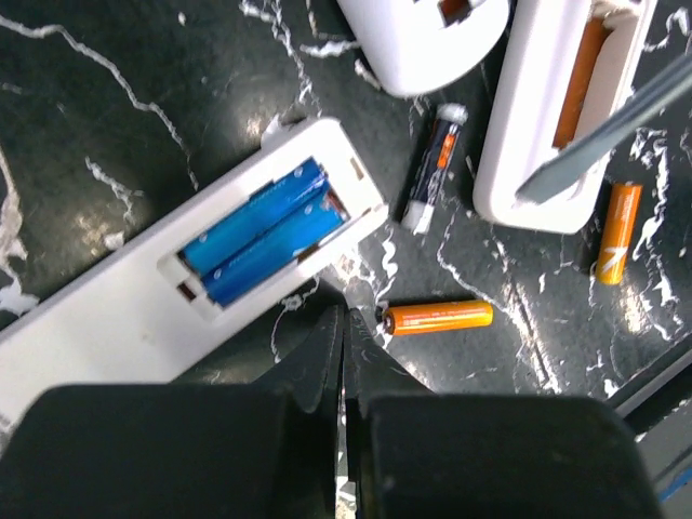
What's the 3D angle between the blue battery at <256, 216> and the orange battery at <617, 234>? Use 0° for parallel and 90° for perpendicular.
53°
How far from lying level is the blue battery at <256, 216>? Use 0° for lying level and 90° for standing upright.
3°
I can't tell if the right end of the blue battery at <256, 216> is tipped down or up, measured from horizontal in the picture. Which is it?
up
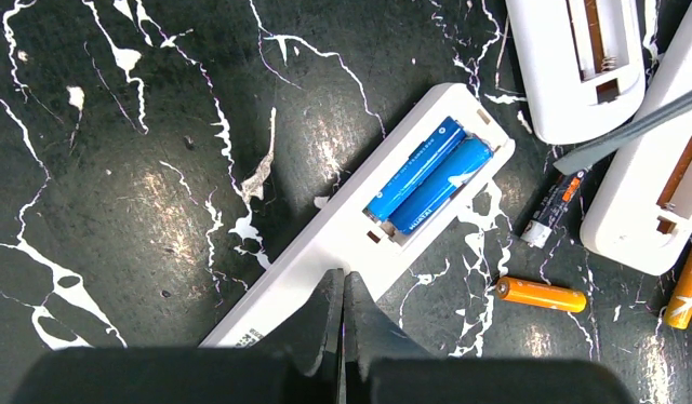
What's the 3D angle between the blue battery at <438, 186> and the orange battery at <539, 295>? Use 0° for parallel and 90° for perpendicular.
62°
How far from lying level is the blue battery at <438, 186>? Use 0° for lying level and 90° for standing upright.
6°
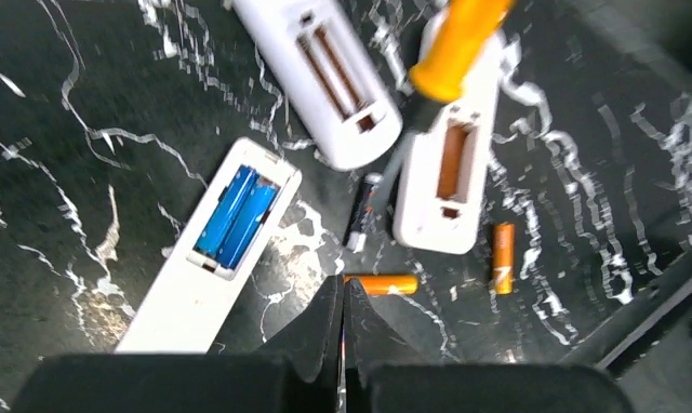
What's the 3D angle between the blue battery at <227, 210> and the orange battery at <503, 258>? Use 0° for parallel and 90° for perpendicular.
27°
